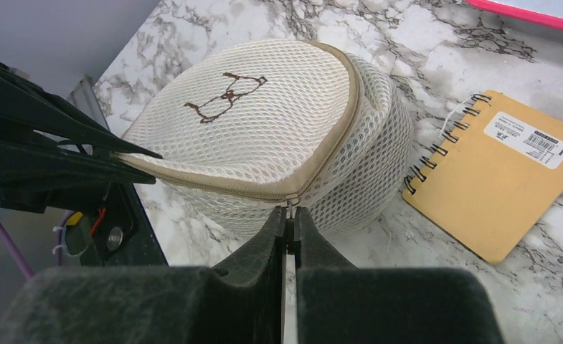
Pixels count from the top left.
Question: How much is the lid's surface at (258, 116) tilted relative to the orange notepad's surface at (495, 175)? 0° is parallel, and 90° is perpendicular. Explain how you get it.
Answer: Normal (right, down, forward): (-0.26, -0.56, -0.79)
Other normal: (-0.52, -0.25, -0.82)
Result: 23 degrees

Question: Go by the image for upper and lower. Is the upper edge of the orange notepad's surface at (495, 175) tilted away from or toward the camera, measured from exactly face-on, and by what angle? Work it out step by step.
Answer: Normal (right, down, forward): (-0.52, -0.25, -0.82)
Result: away from the camera by 14 degrees

